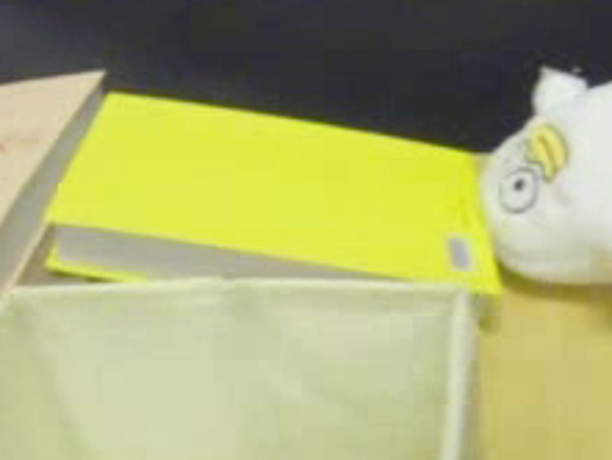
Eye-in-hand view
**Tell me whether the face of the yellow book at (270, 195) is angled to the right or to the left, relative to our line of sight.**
to the right

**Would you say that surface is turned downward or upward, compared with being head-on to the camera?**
upward

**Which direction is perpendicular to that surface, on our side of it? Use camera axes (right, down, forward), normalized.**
x=0.18, y=-0.78, z=-0.60

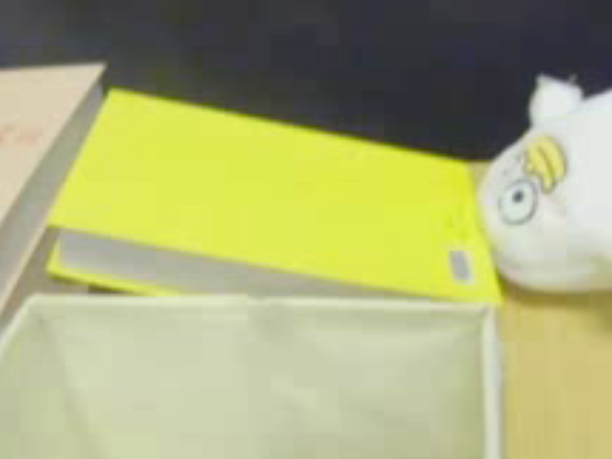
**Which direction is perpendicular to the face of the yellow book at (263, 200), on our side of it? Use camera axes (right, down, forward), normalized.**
x=0.22, y=-0.76, z=-0.61

